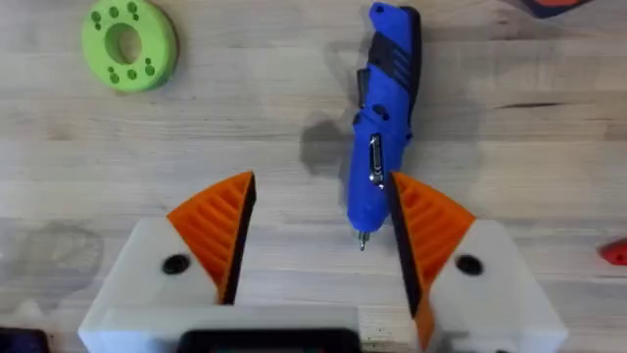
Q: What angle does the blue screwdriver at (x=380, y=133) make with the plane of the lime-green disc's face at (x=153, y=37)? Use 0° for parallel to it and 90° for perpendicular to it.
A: 3 degrees.
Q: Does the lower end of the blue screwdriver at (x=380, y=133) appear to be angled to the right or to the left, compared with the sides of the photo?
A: Left.
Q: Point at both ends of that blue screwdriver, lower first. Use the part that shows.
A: (x=357, y=249) and (x=406, y=5)
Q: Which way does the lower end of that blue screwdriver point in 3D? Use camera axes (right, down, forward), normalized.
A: [-0.16, 0.96, 0.21]
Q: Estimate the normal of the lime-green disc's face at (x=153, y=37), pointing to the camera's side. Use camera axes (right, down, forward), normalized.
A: [-0.13, 0.24, -0.96]
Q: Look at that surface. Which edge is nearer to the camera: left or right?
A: Right.
